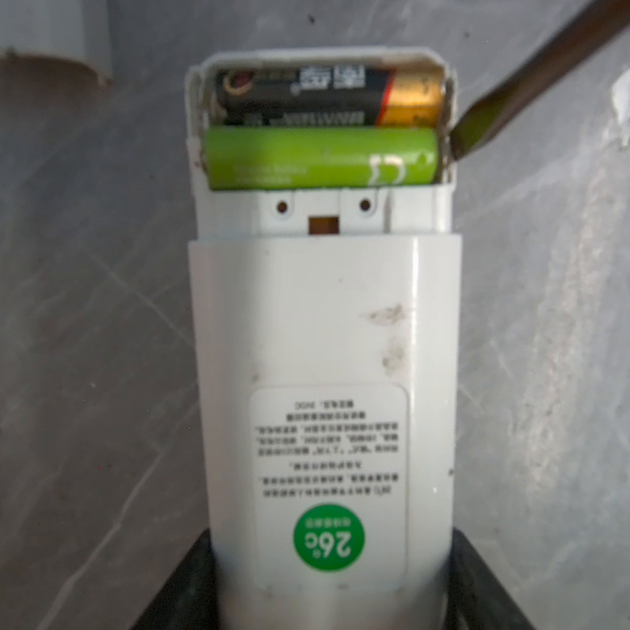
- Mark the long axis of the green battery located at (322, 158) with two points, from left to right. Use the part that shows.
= (203, 157) and (439, 159)
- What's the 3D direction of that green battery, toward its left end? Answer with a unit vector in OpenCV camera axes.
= [-1.00, 0.00, 0.04]
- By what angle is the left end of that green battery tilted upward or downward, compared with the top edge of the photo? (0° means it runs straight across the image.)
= 1 degree up.
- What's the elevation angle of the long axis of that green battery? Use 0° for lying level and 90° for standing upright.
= 7 degrees.
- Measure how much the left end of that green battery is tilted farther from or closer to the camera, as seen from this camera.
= 1 degree farther.
